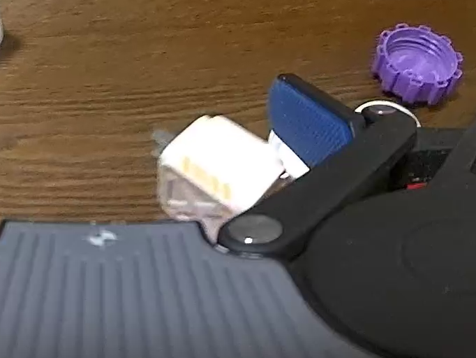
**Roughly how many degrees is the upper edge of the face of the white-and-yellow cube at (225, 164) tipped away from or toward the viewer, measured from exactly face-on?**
Away by 36 deg.

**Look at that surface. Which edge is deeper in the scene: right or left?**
Right.

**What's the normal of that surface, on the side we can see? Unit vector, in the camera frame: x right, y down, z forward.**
x=0.13, y=-0.56, z=-0.81

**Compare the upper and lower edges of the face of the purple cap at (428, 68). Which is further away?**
Upper.

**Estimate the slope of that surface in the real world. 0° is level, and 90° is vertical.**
4 deg.

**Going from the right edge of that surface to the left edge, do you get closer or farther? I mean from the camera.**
Closer.

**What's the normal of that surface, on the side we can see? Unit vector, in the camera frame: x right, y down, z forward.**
x=0.11, y=-0.52, z=-0.85

